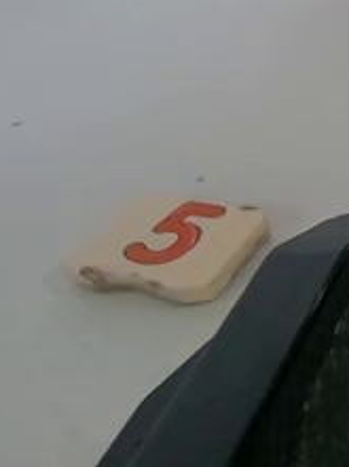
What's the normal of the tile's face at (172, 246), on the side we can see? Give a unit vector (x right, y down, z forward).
[-0.29, -0.75, -0.60]

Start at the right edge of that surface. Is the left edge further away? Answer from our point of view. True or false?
True

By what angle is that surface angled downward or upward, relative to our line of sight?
51 deg up

